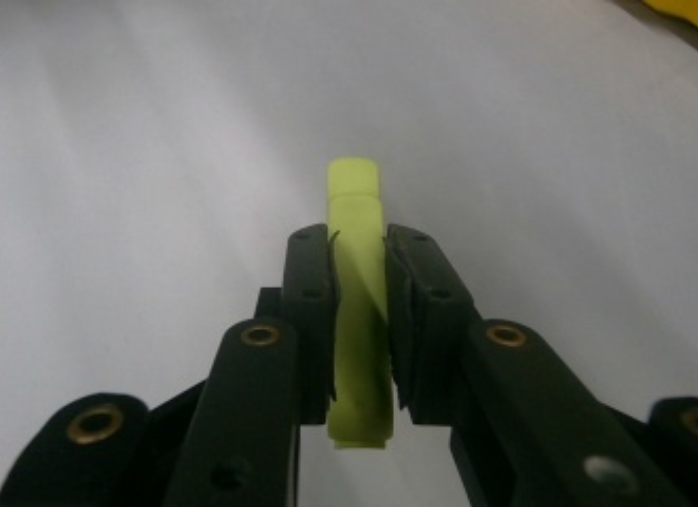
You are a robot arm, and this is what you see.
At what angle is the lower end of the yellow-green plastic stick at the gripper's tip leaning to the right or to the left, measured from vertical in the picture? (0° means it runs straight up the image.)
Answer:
to the right by 3°
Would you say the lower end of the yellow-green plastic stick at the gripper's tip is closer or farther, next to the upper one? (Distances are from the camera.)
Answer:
closer
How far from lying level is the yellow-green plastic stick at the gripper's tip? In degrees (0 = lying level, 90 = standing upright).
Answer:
6°
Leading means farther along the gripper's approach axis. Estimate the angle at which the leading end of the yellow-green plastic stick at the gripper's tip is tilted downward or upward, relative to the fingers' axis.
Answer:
upward by 41°
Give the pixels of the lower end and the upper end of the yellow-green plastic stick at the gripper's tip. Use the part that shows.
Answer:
(x=368, y=446) and (x=354, y=158)
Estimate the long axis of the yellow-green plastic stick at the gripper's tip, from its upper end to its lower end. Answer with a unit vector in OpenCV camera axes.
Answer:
(0.03, 0.86, -0.51)
